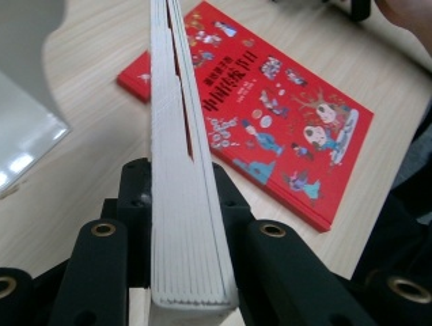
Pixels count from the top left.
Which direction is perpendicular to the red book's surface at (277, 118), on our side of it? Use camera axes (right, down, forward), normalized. (0.39, -0.41, -0.82)
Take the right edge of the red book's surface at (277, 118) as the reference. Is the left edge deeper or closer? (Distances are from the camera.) Closer
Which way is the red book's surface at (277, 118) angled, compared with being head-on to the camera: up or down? Up
